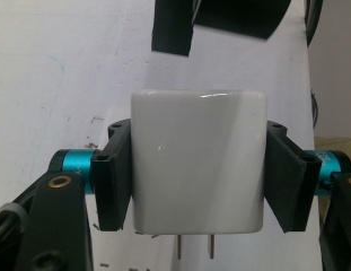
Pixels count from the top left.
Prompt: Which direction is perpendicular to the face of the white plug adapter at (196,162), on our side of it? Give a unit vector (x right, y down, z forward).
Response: [0.04, 0.08, -1.00]

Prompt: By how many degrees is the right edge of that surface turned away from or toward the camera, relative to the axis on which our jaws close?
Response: 2° away

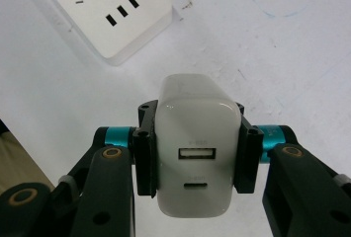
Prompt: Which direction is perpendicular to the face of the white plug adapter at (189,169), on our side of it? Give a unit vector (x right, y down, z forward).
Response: [0.02, 0.34, -0.94]

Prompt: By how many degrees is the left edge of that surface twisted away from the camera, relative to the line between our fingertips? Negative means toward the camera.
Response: 1

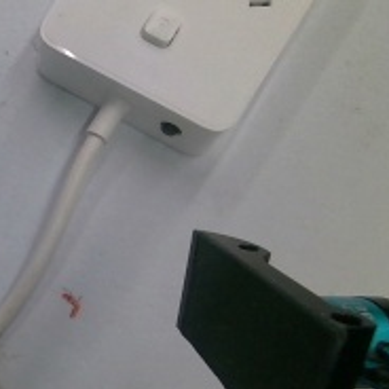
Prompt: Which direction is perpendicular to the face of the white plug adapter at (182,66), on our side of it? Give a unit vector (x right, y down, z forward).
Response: [0.31, -0.22, -0.93]

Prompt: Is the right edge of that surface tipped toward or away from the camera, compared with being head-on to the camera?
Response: Away

